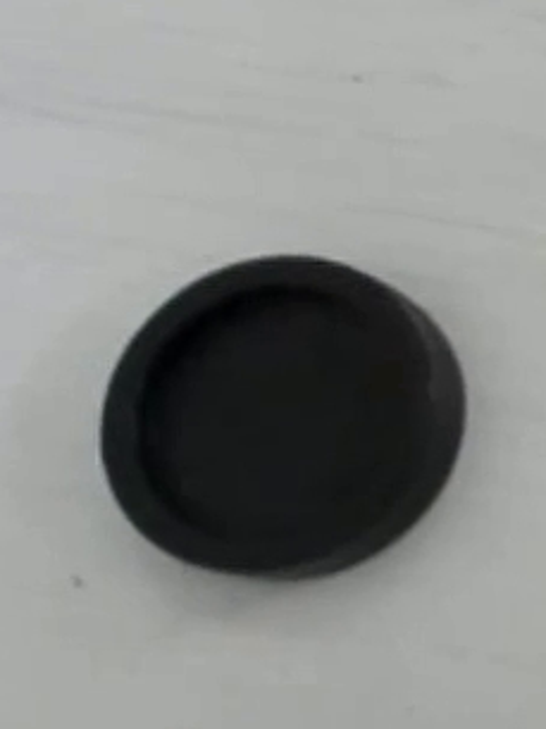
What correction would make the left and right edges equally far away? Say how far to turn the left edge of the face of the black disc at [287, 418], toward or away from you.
Turn it toward me by 26°.

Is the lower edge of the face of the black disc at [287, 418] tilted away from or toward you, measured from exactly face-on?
Toward.

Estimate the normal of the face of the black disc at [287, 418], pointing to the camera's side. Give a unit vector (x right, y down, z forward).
[-0.44, -0.23, -0.87]

